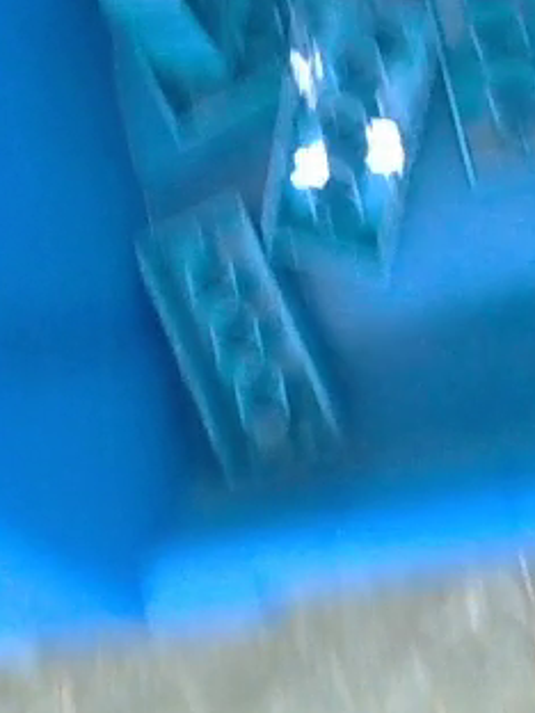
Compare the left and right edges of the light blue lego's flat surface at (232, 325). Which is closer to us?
The right edge
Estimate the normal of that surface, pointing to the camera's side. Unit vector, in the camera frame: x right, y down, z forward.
[-0.14, 0.05, -0.99]
